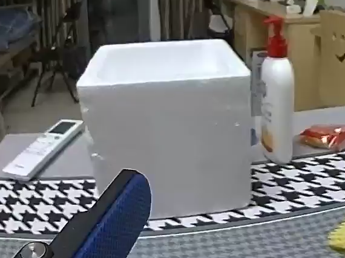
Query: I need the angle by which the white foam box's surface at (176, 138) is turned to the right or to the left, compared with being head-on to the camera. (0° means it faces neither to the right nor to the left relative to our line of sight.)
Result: To the right by 4 deg
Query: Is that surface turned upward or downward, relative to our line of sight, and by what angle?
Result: Downward by 26 deg
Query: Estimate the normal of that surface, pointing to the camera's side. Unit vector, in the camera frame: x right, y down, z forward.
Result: x=0.05, y=0.41, z=-0.91
